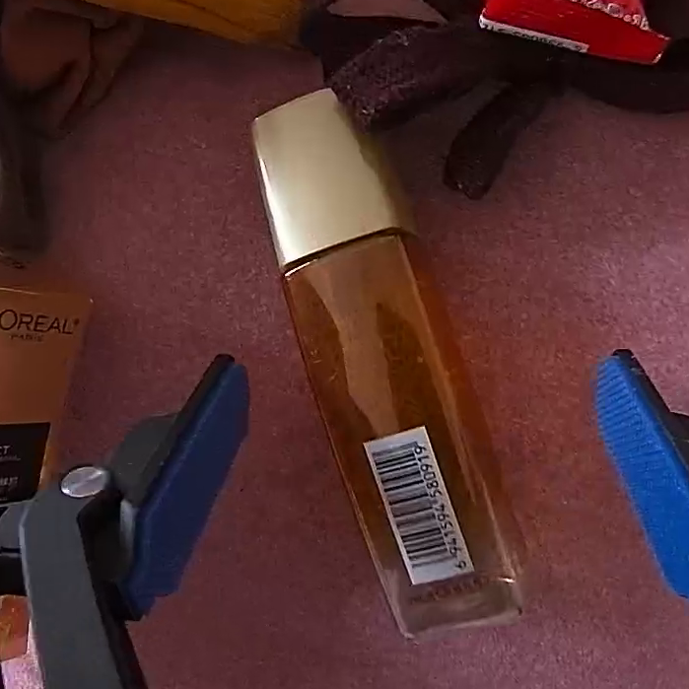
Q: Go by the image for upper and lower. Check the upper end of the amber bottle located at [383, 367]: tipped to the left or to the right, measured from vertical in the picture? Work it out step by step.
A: Ends: upper [300, 96]; lower [478, 630]
Result: To the left.
